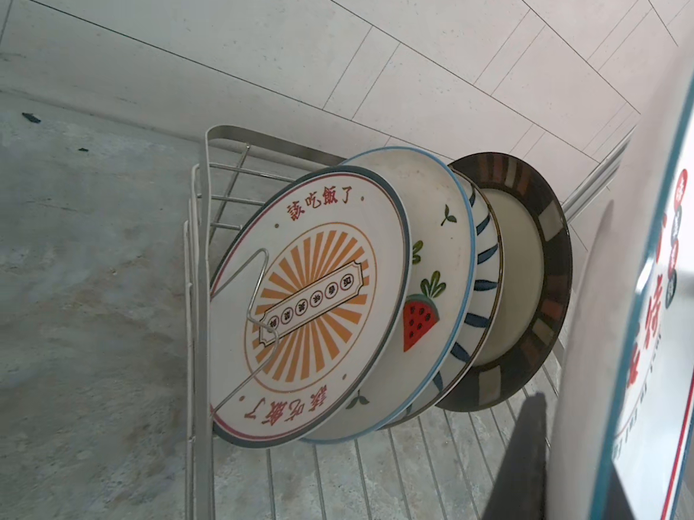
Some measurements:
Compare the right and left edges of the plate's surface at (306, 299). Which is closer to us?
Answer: right
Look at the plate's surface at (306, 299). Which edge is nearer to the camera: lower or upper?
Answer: lower
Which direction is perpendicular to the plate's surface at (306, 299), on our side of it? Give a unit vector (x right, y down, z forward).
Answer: [-0.65, -0.32, -0.69]
